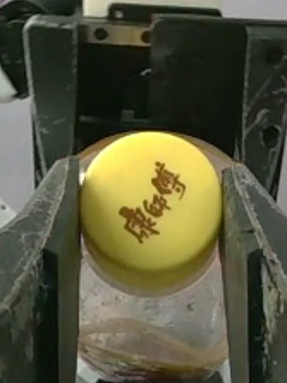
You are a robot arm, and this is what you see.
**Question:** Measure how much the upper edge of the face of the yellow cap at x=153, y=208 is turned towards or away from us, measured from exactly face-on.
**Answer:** 8° away

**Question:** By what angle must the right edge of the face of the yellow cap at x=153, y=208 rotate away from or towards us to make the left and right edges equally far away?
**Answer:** Turn it 2° towards us

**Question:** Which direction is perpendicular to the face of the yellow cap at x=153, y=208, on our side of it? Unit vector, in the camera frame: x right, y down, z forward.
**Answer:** (0.01, -0.16, -0.99)

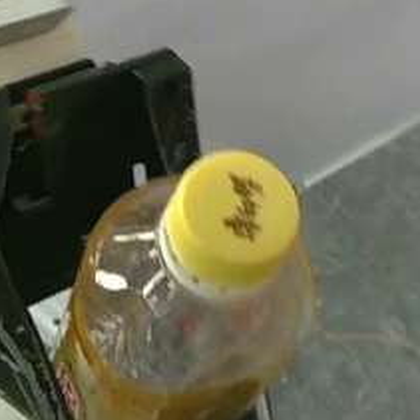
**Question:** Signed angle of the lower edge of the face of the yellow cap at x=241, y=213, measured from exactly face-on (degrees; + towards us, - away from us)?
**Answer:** 21

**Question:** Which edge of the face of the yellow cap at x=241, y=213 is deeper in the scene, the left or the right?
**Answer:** Right

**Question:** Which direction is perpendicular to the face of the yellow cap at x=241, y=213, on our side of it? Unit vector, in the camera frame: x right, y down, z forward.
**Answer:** (0.15, -0.36, -0.92)

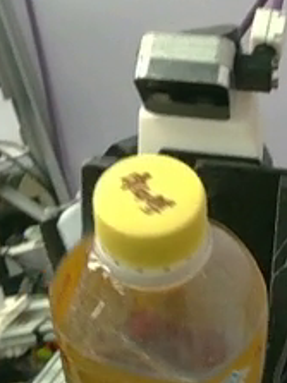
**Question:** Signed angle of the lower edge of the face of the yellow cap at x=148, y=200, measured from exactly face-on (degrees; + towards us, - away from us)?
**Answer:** 39

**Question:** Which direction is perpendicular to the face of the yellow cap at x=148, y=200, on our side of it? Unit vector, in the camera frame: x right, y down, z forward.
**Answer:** (-0.09, -0.64, -0.76)

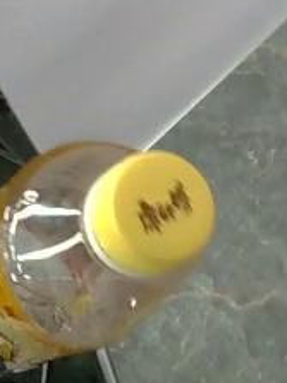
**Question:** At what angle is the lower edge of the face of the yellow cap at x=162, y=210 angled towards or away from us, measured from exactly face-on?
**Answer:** 7° towards

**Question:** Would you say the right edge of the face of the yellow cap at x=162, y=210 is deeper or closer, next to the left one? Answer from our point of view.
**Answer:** Deeper

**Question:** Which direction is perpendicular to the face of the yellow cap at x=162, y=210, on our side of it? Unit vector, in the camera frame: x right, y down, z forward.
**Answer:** (0.43, -0.14, -0.89)

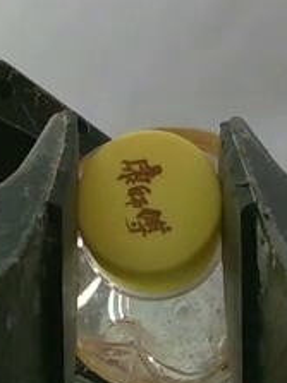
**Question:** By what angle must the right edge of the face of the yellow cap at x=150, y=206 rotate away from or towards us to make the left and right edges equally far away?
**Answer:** Turn it 4° away from us

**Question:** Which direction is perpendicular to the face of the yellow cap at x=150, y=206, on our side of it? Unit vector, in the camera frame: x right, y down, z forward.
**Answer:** (-0.08, -0.27, -0.96)

